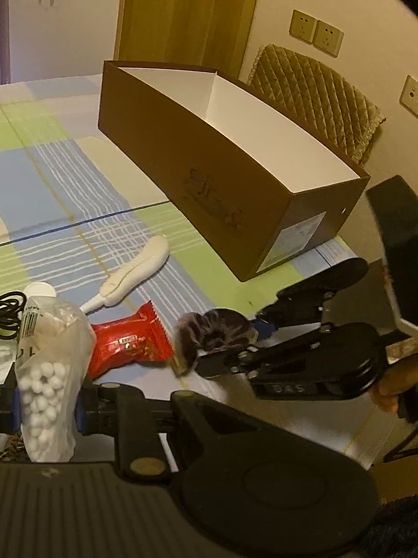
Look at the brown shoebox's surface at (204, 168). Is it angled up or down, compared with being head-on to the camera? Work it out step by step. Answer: Normal (right, down, forward): x=-0.73, y=0.28, z=-0.62
Result: Down.
